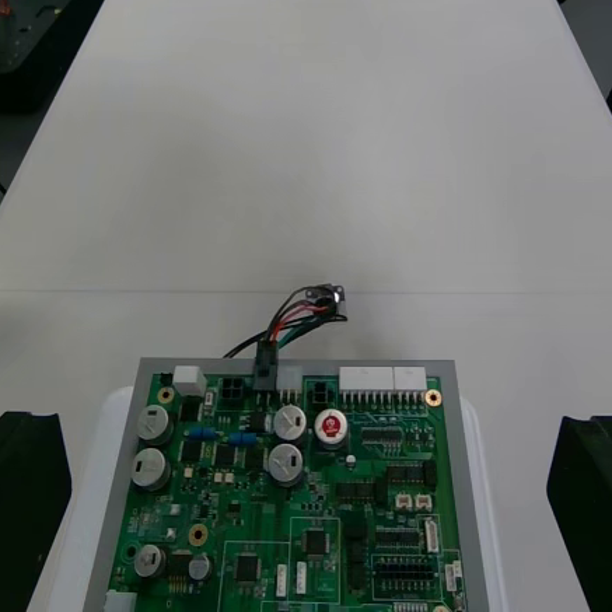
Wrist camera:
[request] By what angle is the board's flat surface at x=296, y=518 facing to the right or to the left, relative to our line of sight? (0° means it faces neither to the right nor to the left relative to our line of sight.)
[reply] 5 degrees to the left
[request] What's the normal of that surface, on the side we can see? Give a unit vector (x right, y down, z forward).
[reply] (-0.07, -0.41, -0.91)
